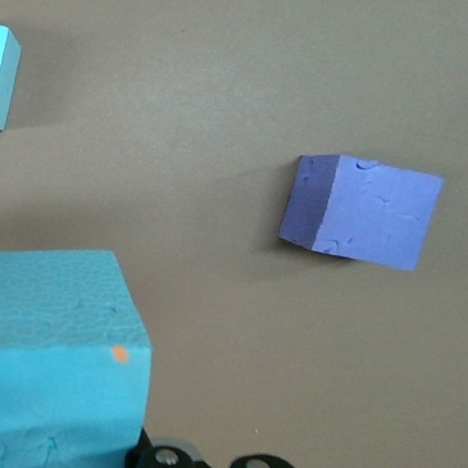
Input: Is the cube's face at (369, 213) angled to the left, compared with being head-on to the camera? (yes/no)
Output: No
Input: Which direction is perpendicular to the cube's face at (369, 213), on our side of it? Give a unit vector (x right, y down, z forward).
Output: x=0.23, y=0.16, z=-0.96
